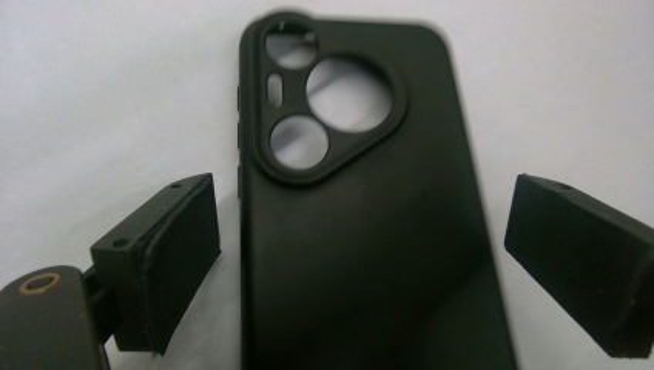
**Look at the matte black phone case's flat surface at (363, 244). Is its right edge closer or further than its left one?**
Further

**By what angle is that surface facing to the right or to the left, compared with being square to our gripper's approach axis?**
9 deg to the right

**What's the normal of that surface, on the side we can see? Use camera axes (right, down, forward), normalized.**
[0.13, -0.25, -0.96]

